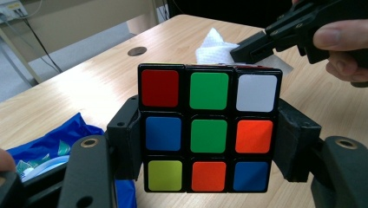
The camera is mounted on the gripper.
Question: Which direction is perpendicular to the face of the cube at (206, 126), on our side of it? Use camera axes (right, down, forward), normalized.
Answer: (-0.01, 0.19, -0.98)

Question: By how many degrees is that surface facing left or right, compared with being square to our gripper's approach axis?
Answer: 0 degrees.

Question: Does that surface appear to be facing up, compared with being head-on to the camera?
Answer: No.

